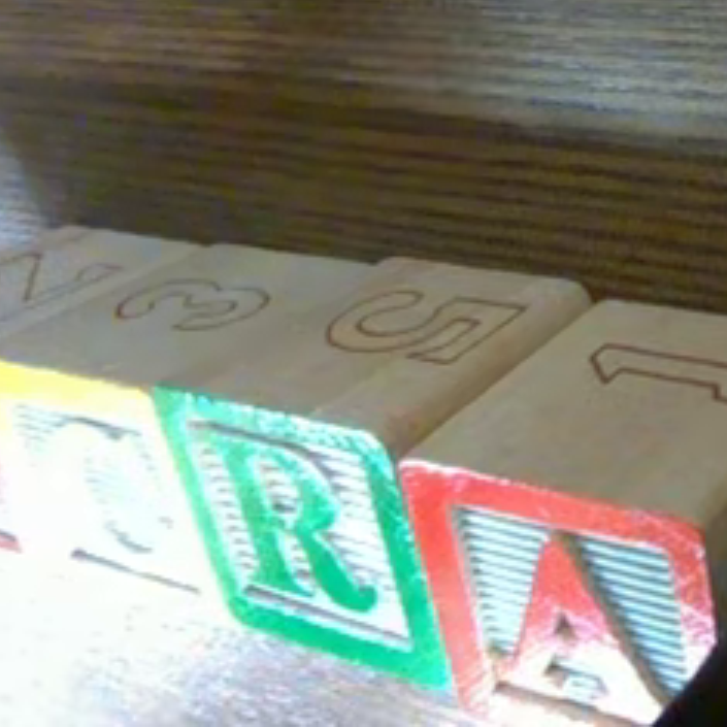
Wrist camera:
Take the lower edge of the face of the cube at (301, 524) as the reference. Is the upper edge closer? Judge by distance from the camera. yep
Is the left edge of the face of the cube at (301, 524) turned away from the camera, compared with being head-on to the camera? yep
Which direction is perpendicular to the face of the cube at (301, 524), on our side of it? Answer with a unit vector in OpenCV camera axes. (-0.68, 0.47, -0.55)
